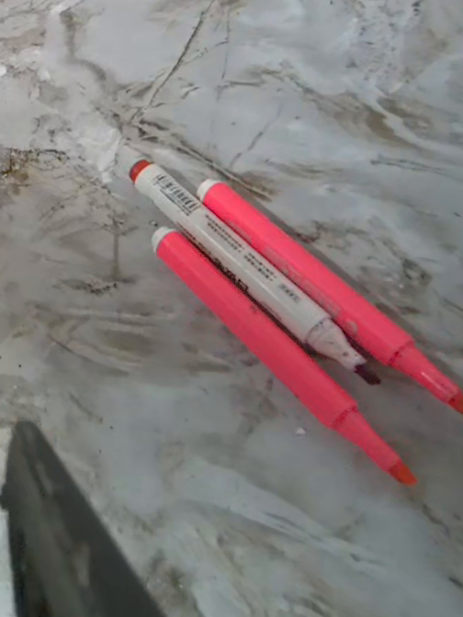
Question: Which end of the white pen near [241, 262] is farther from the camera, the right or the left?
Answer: The left end

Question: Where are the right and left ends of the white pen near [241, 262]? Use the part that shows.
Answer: [374, 383] and [133, 164]

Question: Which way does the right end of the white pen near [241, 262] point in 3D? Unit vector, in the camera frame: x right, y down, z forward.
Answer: x=0.68, y=0.68, z=-0.27

